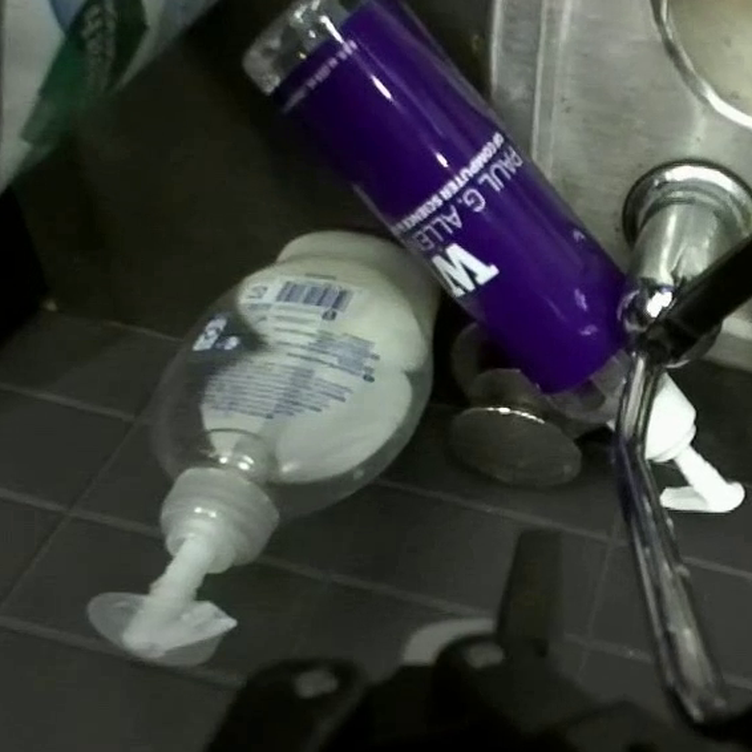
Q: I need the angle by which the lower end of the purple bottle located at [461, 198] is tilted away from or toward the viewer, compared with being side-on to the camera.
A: Away from the viewer by 8 deg
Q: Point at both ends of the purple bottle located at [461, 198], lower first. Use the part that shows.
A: [606, 365] and [292, 6]
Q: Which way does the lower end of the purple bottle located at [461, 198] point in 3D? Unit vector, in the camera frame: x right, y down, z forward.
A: [0.69, 0.70, 0.19]
